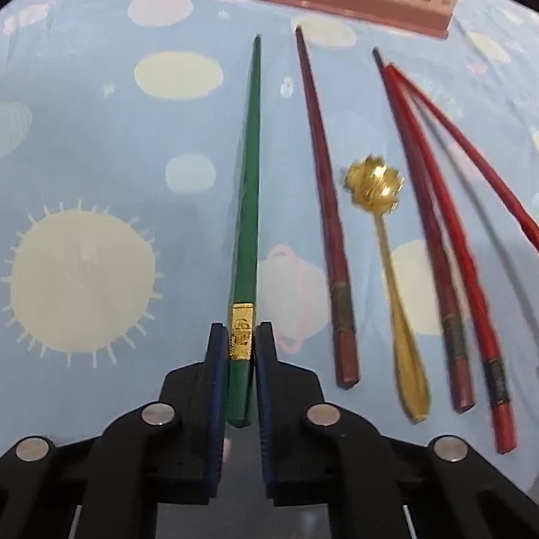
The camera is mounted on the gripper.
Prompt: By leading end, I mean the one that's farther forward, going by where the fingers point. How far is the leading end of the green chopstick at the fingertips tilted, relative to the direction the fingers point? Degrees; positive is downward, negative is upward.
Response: -34

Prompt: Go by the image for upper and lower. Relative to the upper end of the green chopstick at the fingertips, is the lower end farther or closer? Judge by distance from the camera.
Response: closer

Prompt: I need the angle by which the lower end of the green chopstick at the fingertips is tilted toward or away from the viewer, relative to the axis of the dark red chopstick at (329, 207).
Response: 7° toward

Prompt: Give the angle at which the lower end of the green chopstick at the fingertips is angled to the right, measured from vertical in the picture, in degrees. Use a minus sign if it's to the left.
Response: -3

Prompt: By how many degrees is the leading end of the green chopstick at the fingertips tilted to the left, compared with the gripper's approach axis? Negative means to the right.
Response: -4

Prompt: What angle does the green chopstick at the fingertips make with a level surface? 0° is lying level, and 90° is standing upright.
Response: 7°

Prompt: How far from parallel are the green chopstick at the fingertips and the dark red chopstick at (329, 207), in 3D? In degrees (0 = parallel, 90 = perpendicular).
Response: 7°

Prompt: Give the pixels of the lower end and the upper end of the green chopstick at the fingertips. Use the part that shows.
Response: (237, 427) and (256, 36)

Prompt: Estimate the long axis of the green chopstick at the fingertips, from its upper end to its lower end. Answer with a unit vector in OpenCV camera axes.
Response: [-0.01, 0.82, -0.57]

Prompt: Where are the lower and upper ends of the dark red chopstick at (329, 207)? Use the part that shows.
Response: (348, 389) and (297, 27)

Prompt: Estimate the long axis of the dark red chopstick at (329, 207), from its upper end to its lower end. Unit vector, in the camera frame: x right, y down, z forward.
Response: [0.02, 0.88, -0.47]

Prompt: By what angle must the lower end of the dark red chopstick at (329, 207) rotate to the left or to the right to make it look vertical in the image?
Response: turn it 8° left

